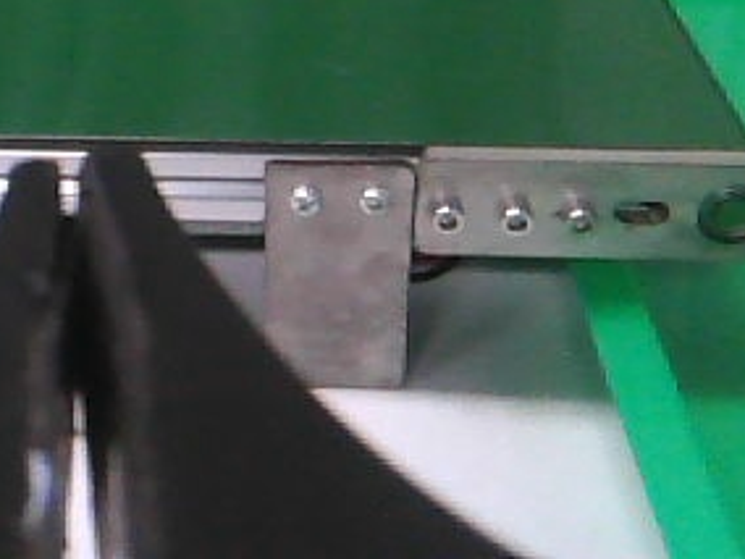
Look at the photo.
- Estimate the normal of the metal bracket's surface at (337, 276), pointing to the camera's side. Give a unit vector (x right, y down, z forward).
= [0.05, 0.68, -0.73]
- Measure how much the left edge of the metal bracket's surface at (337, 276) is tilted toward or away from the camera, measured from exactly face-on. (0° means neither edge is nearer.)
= 2° toward.
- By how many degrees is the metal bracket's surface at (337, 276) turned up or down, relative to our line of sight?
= 43° down.
